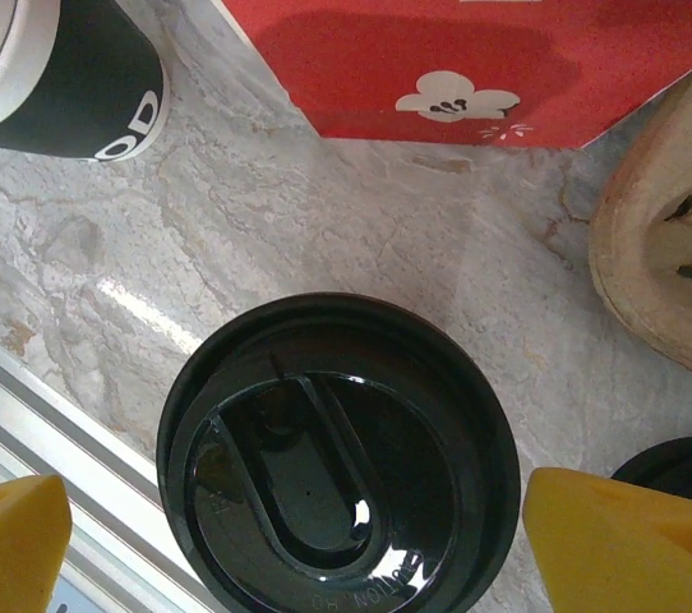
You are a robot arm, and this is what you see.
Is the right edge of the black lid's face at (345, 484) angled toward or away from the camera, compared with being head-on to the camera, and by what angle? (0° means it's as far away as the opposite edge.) toward by 6 degrees
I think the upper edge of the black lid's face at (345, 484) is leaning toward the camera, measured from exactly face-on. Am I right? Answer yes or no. yes
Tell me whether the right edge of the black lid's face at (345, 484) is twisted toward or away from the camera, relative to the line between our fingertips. toward
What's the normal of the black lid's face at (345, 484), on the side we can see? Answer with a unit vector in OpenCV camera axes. [-0.08, 0.12, -0.99]
